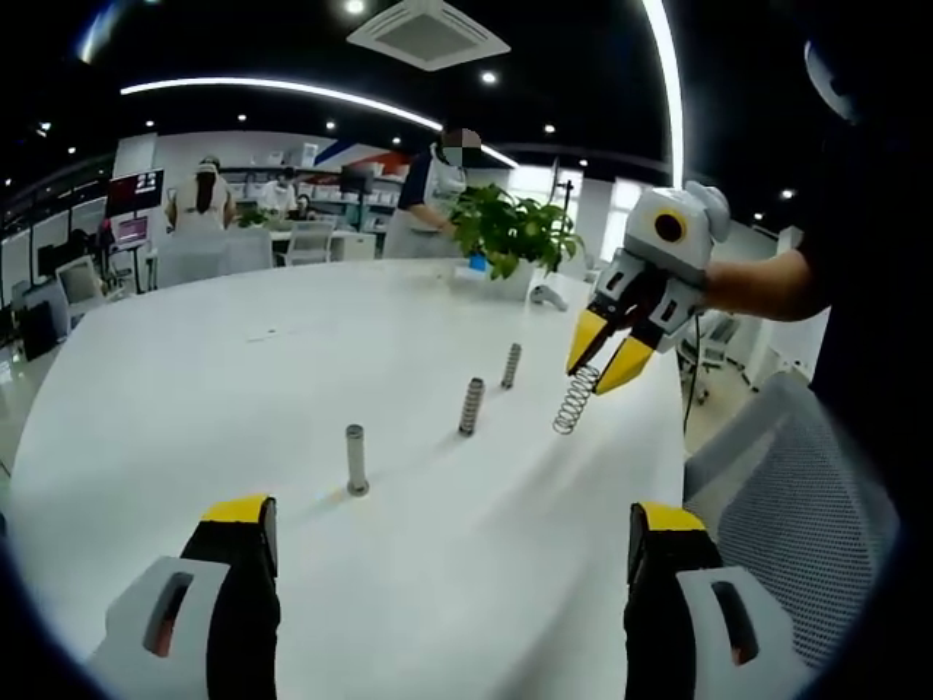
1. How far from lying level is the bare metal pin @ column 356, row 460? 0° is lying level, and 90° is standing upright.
88°
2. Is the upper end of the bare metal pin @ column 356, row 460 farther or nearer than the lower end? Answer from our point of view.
nearer
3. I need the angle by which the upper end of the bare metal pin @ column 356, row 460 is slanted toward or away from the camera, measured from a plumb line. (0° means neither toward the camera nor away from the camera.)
2° toward the camera
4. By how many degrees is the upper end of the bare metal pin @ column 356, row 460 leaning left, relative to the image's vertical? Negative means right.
4
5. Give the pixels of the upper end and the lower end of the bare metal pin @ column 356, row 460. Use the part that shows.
column 354, row 425 and column 359, row 496
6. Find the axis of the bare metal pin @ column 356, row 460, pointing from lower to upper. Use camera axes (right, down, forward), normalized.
[0.18, -0.90, -0.40]
